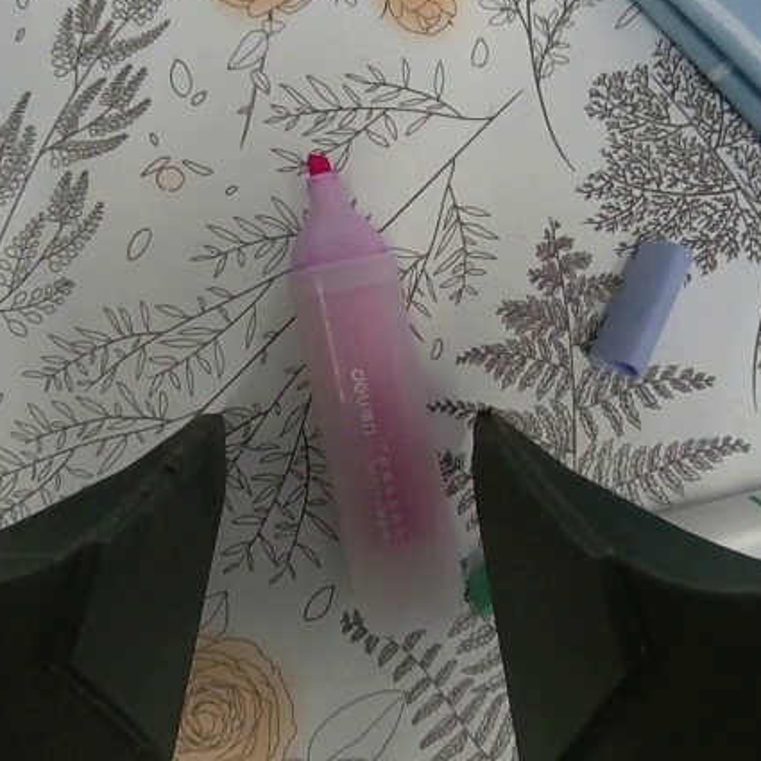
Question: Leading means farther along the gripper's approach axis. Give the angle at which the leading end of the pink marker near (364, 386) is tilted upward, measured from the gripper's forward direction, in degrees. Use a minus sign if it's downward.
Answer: 33

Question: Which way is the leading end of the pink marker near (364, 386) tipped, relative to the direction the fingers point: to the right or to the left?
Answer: Left.

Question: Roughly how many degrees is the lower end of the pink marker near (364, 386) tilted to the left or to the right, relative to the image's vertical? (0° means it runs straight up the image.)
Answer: 13° right.

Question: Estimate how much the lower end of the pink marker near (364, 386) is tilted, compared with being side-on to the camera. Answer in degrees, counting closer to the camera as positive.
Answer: 3

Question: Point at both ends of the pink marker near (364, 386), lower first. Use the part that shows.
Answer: (418, 628) and (312, 154)

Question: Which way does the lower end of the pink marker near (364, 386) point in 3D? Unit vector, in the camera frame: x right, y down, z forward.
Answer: [0.22, 0.97, -0.06]

